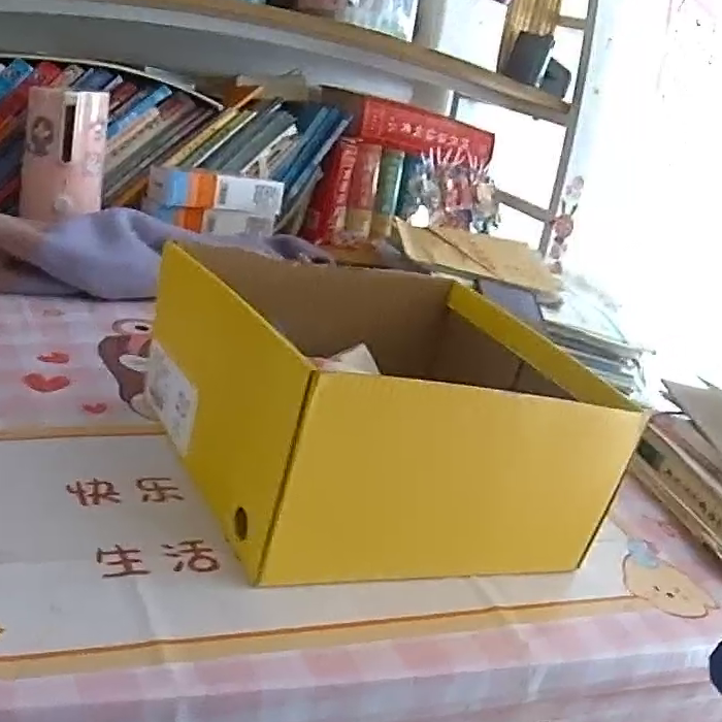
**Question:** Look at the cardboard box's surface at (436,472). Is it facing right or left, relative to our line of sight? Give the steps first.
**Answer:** Normal (right, down, forward): [0.46, 0.42, -0.78]
Result: right

